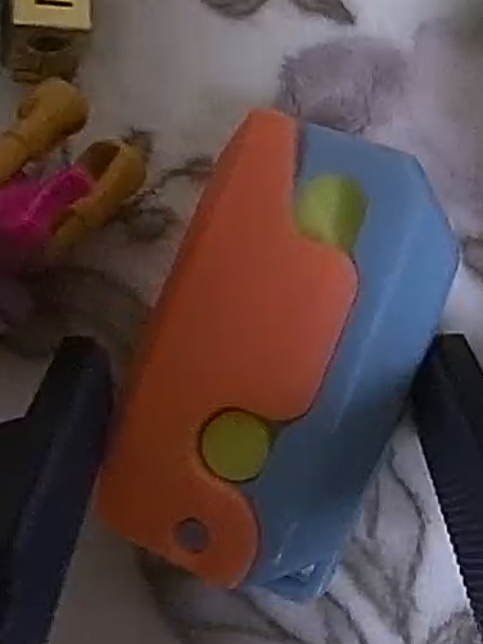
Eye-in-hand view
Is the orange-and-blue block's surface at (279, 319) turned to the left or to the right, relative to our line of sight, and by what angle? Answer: 11 degrees left
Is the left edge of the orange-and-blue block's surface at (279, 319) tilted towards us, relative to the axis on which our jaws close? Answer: no
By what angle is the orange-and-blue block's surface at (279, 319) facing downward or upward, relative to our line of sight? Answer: 6 degrees up
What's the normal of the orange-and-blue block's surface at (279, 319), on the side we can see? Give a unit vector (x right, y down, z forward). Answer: [-0.23, -0.10, -0.97]
